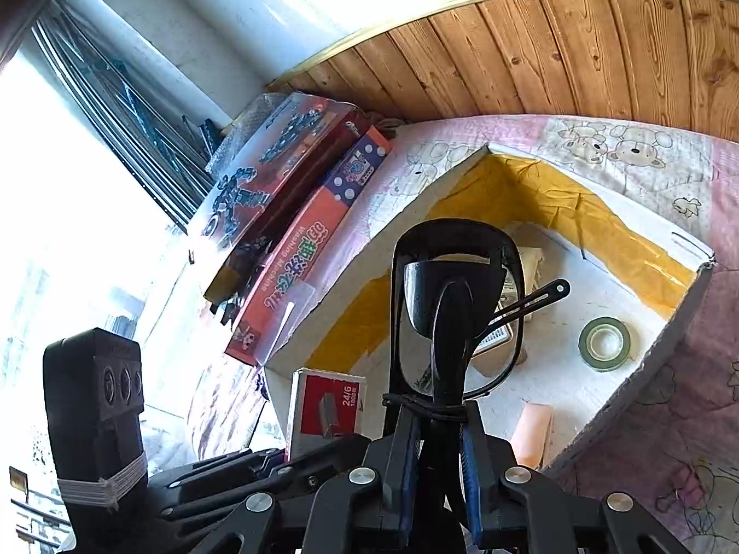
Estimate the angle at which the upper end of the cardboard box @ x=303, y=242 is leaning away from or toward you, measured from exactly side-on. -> 15 degrees away
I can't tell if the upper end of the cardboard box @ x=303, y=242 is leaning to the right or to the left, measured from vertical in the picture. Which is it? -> Right
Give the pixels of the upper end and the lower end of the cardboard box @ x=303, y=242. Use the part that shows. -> x=382, y=133 and x=239, y=361
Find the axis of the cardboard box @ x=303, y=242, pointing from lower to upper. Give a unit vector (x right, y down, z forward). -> (0.48, -0.85, 0.23)
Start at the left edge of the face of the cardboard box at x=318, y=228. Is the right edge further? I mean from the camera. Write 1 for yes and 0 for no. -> 1
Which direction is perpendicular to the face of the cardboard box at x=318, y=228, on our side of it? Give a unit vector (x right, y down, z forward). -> (0.54, 0.10, -0.84)
